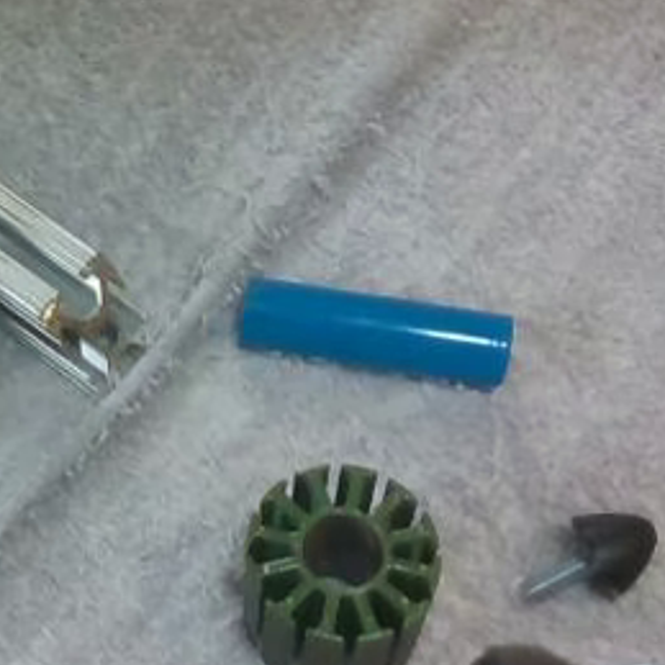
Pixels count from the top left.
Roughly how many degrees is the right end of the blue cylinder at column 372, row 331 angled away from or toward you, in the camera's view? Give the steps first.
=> Ends: right column 511, row 353; left column 240, row 310
Axis, left to right (right, down, forward): x=0.99, y=0.16, z=-0.03
Result: 0°.
